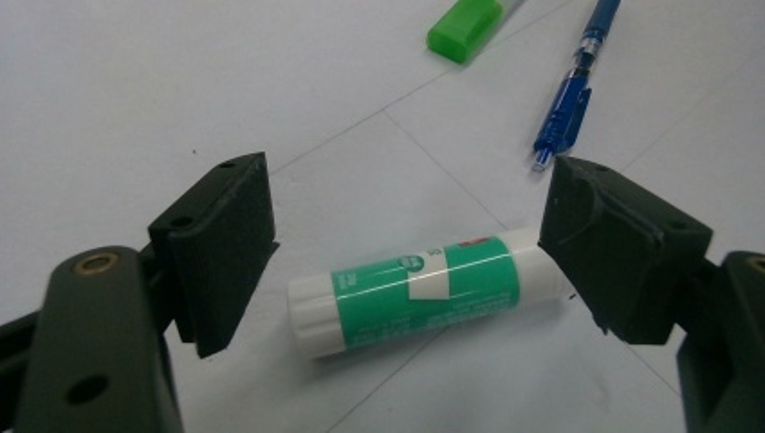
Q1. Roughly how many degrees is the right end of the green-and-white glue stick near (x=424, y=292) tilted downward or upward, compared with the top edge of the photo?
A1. up by 15 degrees

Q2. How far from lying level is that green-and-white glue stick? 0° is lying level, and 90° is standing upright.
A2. 0 degrees

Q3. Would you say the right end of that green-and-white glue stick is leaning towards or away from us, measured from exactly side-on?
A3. away

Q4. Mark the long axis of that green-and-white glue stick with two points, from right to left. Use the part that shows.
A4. (x=560, y=256) and (x=292, y=326)

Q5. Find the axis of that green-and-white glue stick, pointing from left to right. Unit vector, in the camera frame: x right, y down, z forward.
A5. (0.96, -0.22, 0.14)

